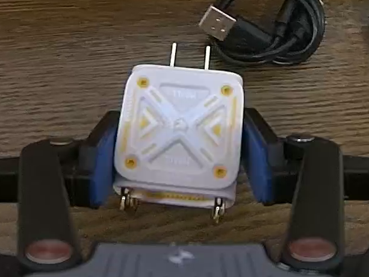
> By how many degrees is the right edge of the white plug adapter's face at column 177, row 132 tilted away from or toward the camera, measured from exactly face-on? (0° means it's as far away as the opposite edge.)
0 deg
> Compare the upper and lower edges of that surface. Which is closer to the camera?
Lower
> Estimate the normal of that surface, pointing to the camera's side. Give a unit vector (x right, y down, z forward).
[0.01, -0.25, -0.97]
